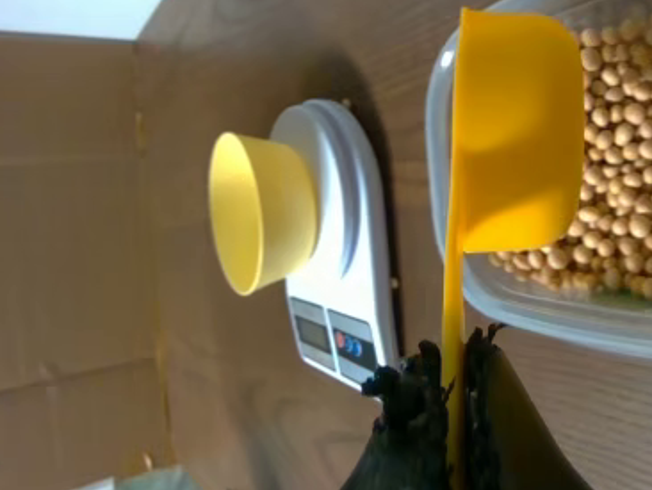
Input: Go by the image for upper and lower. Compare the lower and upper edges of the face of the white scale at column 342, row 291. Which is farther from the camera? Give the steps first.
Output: Normal (right, down, forward): (-0.87, 0.25, -0.42)
Result: lower
